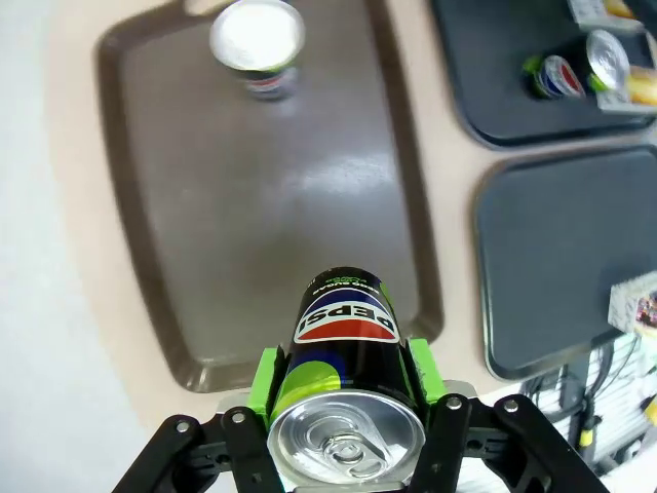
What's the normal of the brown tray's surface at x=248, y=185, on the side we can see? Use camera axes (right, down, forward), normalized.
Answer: (0.05, 0.22, -0.98)
